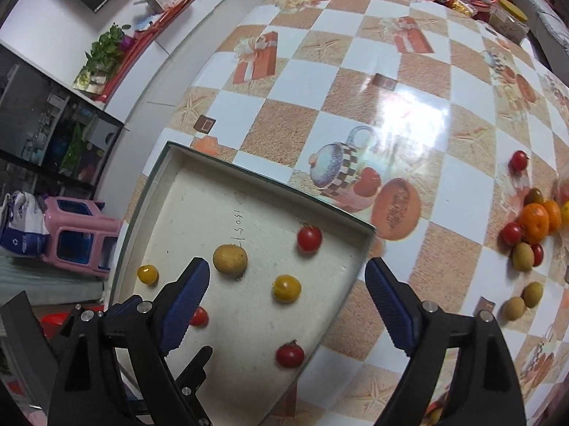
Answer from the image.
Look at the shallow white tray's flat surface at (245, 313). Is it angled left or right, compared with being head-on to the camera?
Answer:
Left
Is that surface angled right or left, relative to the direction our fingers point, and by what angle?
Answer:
Left by 15 deg
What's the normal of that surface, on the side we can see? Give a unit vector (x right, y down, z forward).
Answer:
x=-0.25, y=-0.16, z=-0.96
